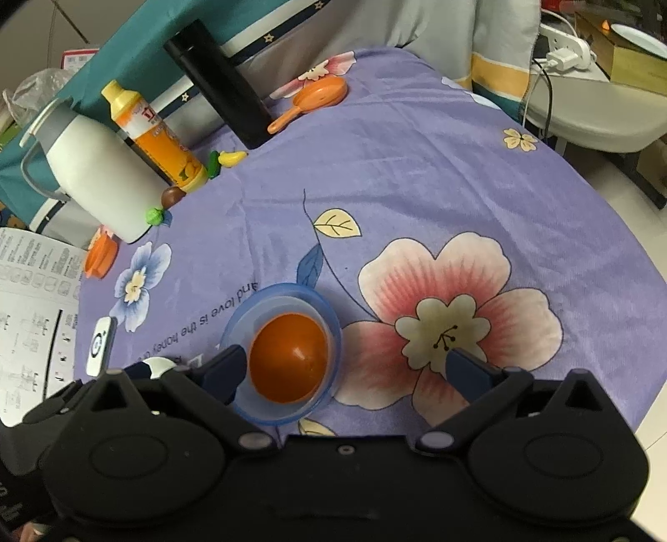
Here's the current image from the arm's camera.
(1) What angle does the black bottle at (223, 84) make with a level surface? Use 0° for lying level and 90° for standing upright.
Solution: 87°
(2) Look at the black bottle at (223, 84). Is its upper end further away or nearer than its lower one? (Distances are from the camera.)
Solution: nearer
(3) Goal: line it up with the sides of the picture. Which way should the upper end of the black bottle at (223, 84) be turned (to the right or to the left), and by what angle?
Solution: turn it to the right by 38°
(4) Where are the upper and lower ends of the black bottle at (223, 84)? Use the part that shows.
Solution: (180, 30) and (266, 141)
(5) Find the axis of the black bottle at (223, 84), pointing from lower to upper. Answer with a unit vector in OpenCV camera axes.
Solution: (-0.43, -0.49, -0.75)
